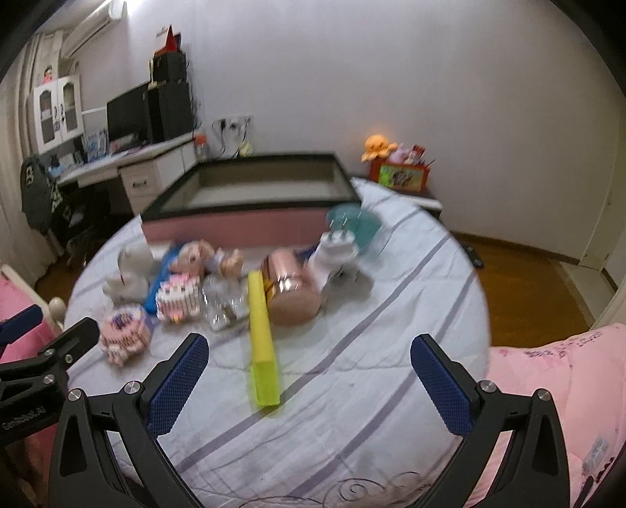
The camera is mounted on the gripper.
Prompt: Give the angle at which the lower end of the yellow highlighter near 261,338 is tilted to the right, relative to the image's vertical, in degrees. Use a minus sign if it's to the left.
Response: 6

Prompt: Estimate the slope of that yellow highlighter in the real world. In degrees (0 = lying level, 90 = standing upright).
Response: 13°.

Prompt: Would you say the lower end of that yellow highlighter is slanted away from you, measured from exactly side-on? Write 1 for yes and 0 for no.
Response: 0

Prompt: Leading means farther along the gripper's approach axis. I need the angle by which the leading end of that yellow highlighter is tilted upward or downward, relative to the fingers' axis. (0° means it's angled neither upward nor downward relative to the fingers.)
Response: 38° up.

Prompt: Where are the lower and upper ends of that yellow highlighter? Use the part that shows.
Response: 269,406 and 255,270

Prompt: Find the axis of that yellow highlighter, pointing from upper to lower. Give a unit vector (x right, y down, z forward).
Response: [0.19, 0.75, -0.63]

